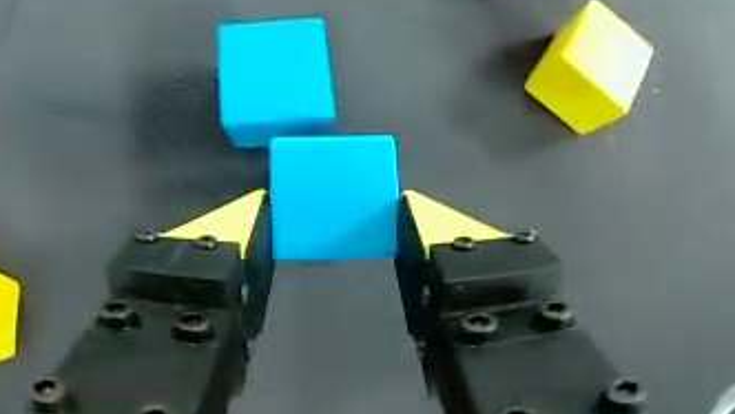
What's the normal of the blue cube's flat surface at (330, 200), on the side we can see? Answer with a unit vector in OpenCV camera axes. x=0.15, y=0.02, z=-0.99
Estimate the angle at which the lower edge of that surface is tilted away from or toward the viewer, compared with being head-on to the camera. 0 deg.
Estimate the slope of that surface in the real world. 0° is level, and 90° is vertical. 5 deg.
